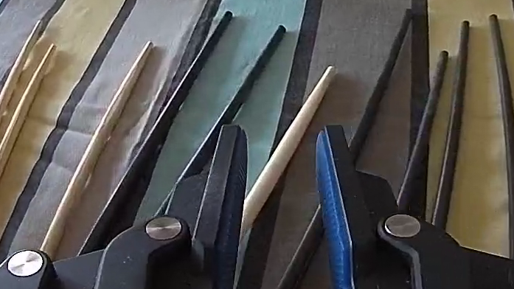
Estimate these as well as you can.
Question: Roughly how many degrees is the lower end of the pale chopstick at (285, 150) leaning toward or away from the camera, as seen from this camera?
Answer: 23 degrees toward

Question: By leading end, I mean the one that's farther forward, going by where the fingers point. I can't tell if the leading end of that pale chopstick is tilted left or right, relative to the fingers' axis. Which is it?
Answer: right

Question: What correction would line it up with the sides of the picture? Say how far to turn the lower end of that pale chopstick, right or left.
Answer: turn it 30 degrees right

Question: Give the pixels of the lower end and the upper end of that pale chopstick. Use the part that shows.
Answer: (237, 231) and (333, 66)

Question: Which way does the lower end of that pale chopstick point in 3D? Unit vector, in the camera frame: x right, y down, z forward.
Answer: [-0.49, 0.79, -0.36]

